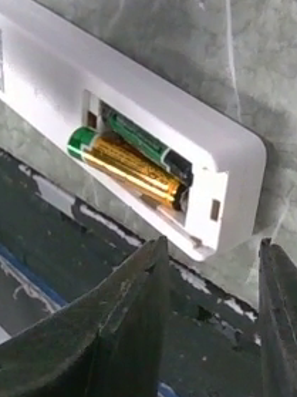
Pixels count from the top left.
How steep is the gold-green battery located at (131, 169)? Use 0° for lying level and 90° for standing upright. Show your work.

Ends: right (188, 202); left (72, 135)
Axis, left to right (right, down, forward): x=0.74, y=0.45, z=-0.50
Up: x=-0.79, y=0.29, z=-0.54
Result: 11°

